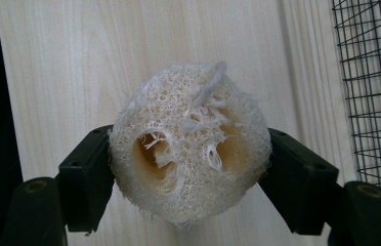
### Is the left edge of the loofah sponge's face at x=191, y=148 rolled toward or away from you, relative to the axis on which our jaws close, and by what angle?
1° toward.

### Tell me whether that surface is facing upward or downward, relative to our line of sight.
Down.

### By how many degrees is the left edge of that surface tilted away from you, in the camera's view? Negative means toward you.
-8

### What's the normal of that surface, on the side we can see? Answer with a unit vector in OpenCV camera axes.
x=0.14, y=0.18, z=-0.97

